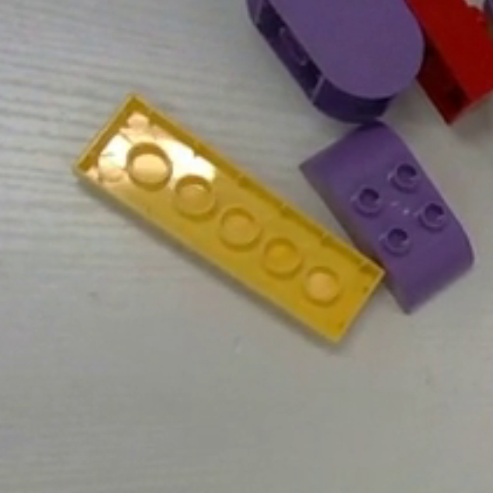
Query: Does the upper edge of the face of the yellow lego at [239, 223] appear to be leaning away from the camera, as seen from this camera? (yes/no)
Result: yes
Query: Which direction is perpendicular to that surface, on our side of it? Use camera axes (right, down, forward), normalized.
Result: [0.07, -0.16, -0.98]
